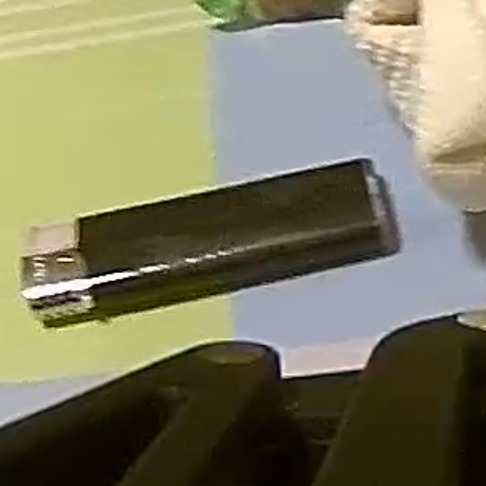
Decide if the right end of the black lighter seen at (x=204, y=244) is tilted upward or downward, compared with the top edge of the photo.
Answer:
upward
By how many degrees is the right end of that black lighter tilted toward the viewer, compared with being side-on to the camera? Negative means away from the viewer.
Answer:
6
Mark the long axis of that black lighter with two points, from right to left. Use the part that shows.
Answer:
(x=389, y=198) and (x=20, y=286)
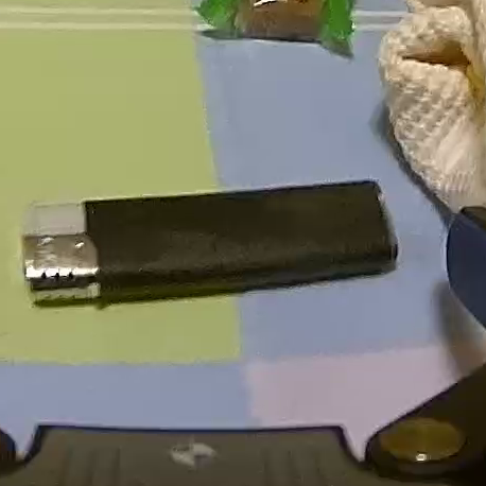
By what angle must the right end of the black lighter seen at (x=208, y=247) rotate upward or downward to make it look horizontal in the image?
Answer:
turn it 7° downward
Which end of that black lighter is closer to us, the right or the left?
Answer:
the left end
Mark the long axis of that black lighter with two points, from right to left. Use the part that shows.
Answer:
(x=394, y=221) and (x=22, y=264)
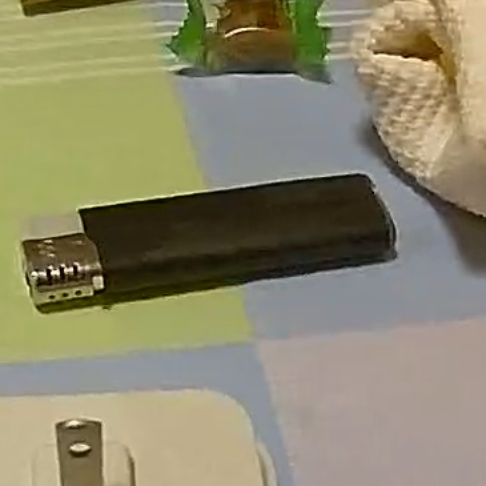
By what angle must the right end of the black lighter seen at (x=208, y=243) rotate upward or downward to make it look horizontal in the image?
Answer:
turn it 8° downward
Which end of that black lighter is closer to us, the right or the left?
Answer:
the left end
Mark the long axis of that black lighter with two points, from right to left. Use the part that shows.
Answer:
(x=394, y=218) and (x=21, y=269)
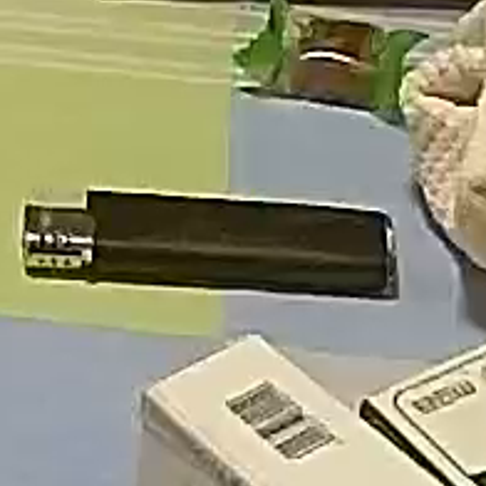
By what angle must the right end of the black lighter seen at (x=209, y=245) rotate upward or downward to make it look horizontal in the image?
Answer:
turn it 3° upward
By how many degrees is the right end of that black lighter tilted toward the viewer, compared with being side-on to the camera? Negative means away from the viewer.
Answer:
-4
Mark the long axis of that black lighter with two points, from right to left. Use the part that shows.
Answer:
(x=400, y=257) and (x=19, y=235)
